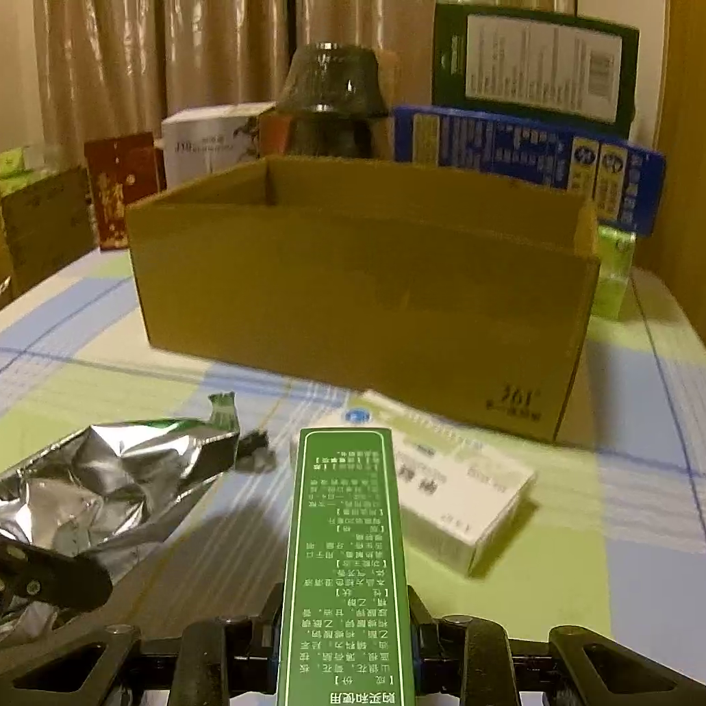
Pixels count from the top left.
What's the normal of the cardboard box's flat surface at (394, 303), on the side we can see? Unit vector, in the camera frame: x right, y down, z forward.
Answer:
[-0.39, 0.47, -0.79]
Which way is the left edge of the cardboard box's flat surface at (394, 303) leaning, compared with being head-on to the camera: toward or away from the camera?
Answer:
Away.
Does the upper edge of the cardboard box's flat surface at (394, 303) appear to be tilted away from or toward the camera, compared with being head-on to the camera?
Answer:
Toward.
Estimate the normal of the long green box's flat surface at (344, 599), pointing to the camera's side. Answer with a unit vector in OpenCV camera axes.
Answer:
[-0.01, -0.86, -0.51]
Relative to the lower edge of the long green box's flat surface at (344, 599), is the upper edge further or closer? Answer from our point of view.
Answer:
Further.
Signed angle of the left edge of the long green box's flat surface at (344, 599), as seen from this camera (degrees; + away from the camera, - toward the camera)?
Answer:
1
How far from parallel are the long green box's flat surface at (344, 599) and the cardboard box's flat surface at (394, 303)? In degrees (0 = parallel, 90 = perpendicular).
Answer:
90°.
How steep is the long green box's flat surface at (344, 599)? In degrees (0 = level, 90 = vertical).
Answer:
1°.
